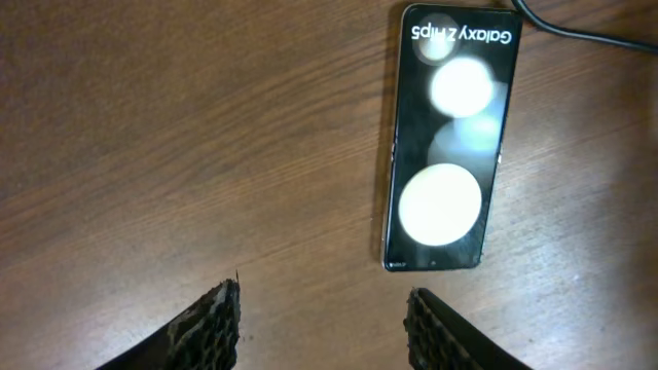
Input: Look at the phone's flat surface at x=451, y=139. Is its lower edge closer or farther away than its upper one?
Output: Farther away
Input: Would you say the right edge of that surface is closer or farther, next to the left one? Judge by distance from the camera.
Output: Farther
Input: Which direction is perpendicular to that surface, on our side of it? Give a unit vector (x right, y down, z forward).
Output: x=0.09, y=0.27, z=-0.96
